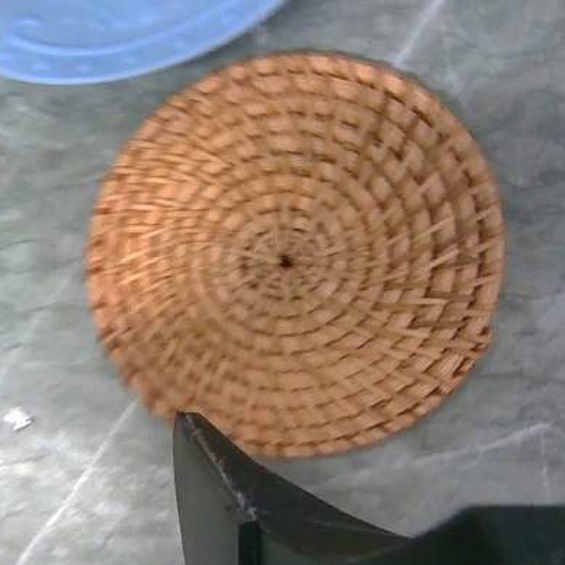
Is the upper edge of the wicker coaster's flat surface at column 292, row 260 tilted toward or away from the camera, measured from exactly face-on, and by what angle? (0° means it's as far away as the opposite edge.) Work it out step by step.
Normal (right, down, forward): [-0.04, 0.00, -1.00]
Result: 2 degrees away

